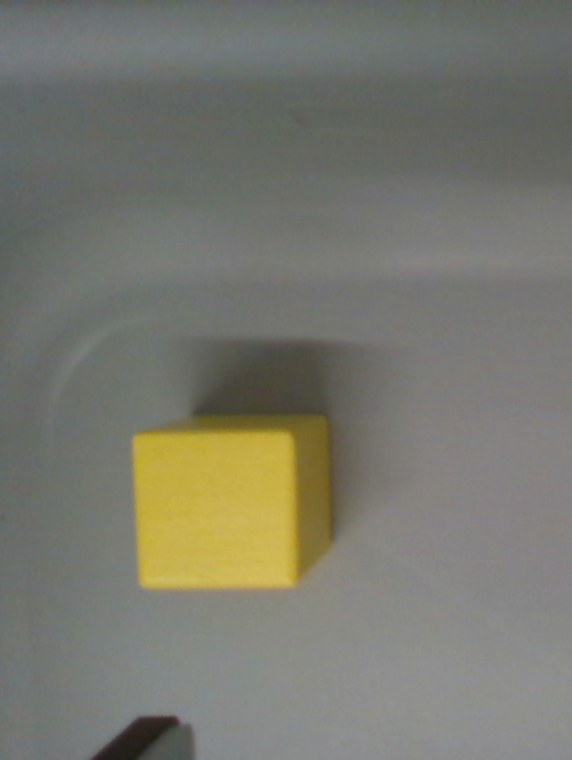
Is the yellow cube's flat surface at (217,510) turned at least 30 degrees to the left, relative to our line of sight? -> no
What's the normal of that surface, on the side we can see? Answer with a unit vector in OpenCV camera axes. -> [-0.24, 0.04, -0.97]
